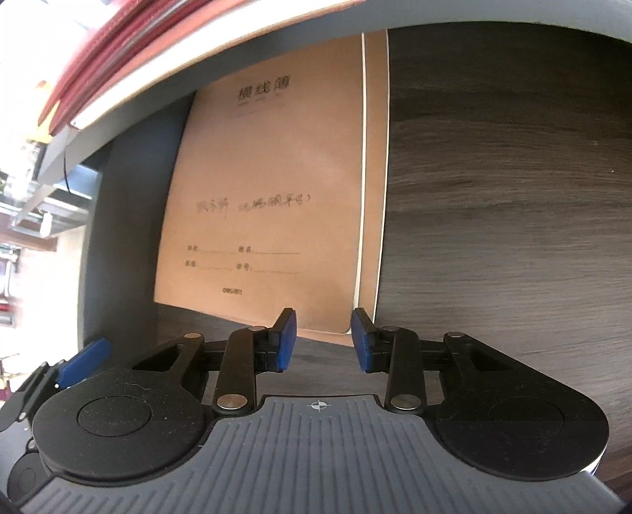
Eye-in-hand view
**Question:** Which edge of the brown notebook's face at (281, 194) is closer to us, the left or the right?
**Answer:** the right edge

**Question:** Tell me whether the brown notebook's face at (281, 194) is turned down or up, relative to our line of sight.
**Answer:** up

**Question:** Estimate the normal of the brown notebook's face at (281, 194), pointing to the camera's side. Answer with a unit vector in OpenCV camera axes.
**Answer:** (-0.36, -0.13, -0.92)

